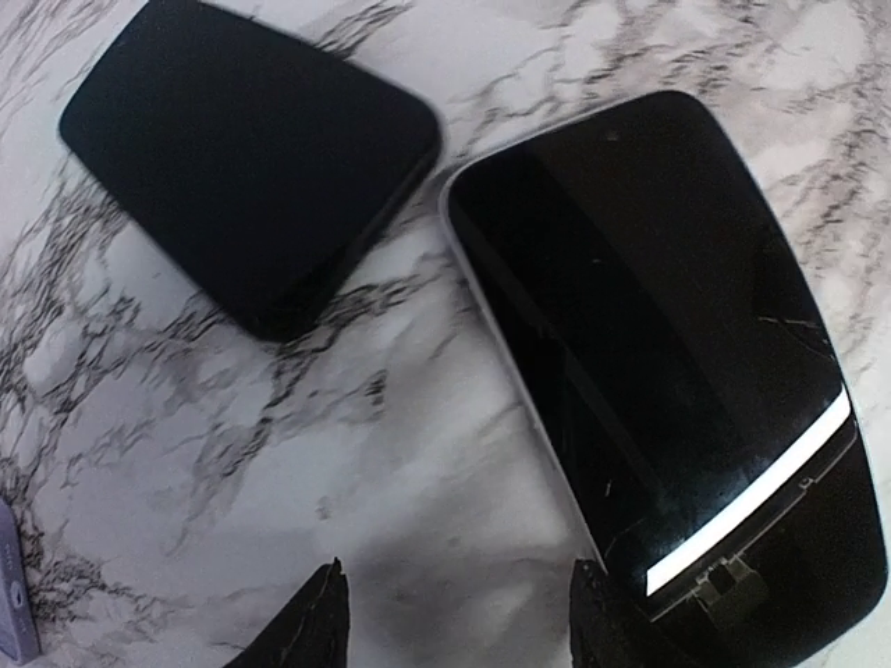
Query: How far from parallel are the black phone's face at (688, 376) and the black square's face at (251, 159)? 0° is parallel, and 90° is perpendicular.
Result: 2°.
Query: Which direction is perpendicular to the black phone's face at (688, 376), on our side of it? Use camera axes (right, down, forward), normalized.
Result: [-0.10, -0.09, -0.99]
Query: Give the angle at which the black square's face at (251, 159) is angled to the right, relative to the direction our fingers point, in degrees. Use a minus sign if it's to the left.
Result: -7
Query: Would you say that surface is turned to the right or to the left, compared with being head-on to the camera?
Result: To the left.
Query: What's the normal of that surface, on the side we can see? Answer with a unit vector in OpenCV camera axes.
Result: [-0.14, -0.09, -0.99]
